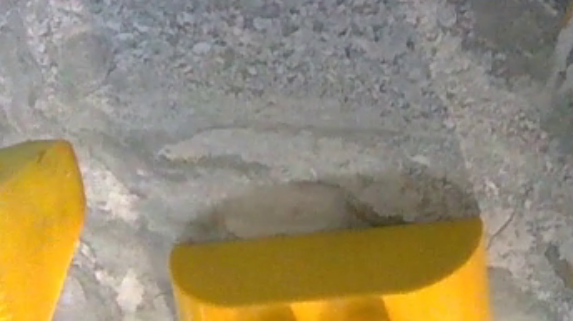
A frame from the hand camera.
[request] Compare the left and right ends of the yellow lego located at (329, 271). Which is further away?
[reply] the left end
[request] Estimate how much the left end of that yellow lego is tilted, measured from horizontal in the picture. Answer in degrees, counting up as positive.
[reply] -2
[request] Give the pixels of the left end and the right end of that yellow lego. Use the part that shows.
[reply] (169, 274) and (486, 266)
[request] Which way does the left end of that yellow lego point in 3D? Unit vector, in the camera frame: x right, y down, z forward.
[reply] x=-0.97, y=0.02, z=0.25
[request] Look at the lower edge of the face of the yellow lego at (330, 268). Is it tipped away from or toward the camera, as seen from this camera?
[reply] toward the camera
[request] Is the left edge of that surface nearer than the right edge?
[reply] nope
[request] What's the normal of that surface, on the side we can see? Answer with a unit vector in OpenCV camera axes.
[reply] x=-0.16, y=-0.85, z=-0.50
